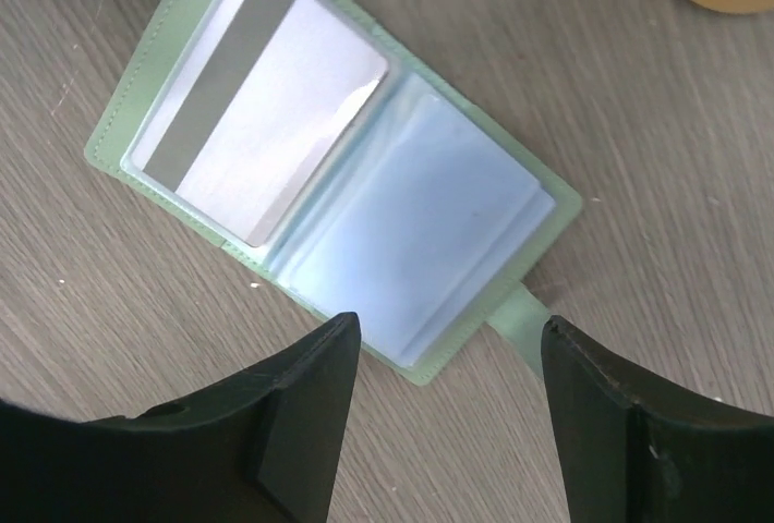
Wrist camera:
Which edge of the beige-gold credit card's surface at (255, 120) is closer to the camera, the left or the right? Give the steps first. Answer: Normal (right, down, forward): x=-0.10, y=0.30, z=-0.95
Result: Right
